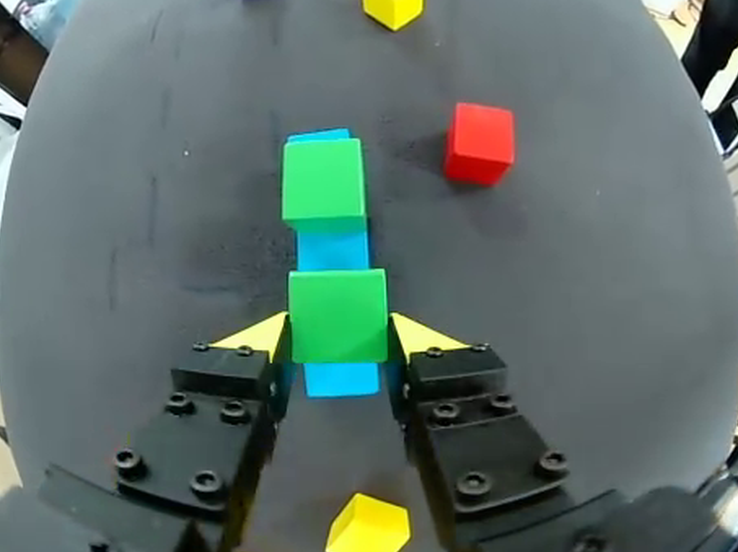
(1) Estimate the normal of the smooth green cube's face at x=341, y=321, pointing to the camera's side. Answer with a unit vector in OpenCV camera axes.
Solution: x=0.09, y=-0.13, z=-0.99
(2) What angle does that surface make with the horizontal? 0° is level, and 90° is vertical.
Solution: 7 deg
